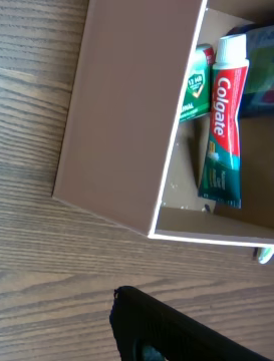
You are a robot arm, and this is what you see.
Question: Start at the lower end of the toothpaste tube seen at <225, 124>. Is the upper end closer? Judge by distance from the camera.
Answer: Yes

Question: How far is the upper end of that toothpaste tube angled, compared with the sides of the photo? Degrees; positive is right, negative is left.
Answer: 5

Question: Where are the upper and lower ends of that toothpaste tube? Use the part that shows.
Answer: <232, 35> and <218, 206>

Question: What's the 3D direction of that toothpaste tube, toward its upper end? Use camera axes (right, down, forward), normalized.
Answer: (-0.03, -0.88, -0.48)

